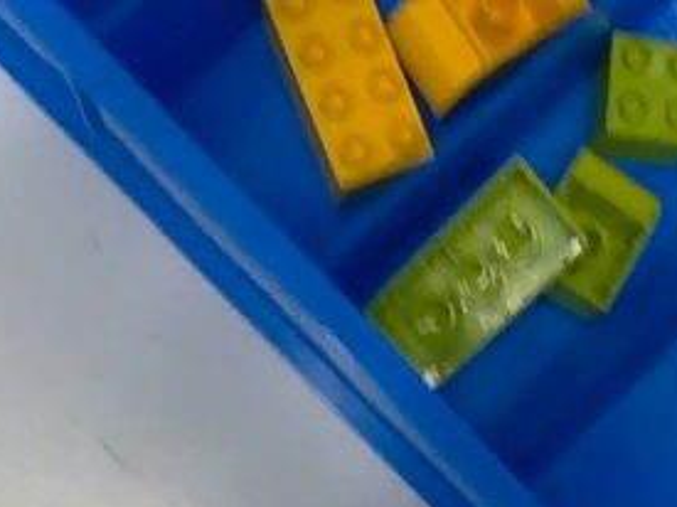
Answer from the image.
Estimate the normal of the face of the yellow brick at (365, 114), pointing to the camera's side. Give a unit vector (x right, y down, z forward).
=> [0.06, -0.32, -0.95]
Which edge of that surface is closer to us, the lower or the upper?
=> the lower edge
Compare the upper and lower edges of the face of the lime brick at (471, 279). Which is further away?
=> the upper edge
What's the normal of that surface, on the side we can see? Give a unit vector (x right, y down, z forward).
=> [-0.13, -0.19, -0.97]
